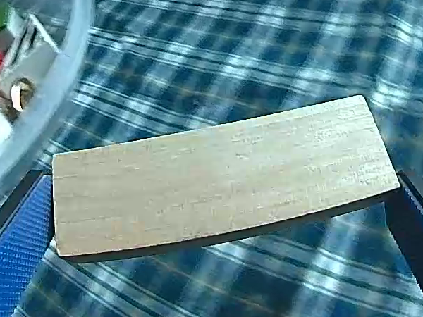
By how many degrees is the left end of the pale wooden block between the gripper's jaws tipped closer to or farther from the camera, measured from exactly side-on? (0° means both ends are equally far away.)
Closer to the camera by 1°.

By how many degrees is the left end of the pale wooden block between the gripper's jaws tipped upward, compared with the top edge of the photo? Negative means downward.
-12

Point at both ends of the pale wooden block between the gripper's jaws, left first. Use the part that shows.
x=50, y=213 and x=387, y=141

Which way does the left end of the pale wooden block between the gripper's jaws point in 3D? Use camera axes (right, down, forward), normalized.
x=-0.98, y=0.21, z=0.00

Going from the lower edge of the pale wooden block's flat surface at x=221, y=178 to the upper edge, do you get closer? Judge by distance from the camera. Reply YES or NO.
NO

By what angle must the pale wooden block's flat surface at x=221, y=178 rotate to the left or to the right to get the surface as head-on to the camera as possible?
Turn it to the right by 4°.

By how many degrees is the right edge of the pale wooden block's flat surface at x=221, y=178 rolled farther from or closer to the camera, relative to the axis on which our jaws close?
Closer to the camera by 4°.

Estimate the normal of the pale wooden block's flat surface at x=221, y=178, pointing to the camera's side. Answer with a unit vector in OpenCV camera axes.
x=-0.08, y=-0.39, z=-0.92

